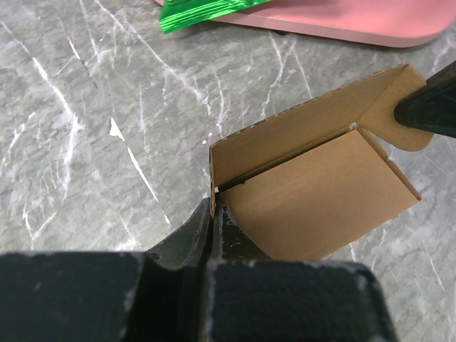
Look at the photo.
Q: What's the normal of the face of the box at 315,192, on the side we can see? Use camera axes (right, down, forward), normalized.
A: x=0.04, y=-0.35, z=-0.94
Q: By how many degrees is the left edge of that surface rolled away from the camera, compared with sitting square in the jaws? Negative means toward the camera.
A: -2
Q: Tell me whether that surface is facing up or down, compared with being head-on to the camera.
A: Up.
